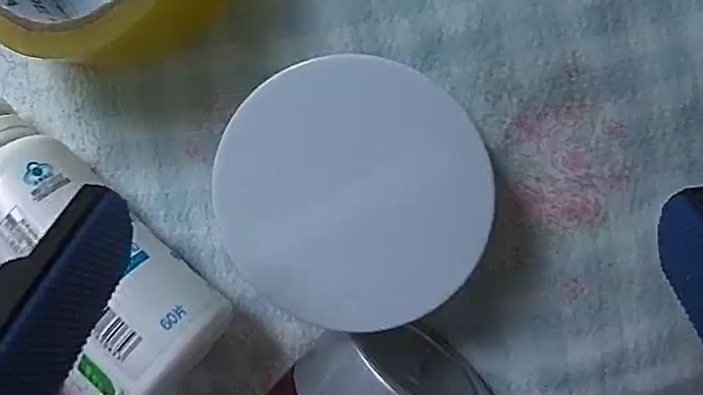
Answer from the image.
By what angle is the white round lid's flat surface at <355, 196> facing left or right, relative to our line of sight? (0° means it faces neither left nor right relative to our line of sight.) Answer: 5 degrees left.
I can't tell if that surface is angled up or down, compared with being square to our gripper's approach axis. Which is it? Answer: Up.
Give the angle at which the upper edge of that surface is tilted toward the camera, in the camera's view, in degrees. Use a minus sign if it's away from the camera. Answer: 6
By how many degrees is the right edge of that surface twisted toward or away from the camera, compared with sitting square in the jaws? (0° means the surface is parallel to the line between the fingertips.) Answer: 2 degrees toward.
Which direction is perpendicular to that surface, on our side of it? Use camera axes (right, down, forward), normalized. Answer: (-0.10, 0.11, -0.99)
